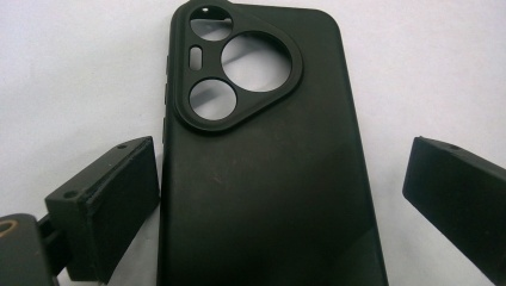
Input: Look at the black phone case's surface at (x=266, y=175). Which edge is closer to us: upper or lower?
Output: lower
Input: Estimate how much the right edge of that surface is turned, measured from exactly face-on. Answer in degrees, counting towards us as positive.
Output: -10
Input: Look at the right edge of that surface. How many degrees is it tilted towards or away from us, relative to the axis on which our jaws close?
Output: 7° away
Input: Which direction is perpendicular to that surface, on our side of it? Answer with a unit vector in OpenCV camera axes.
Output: (0.12, -0.30, -0.95)
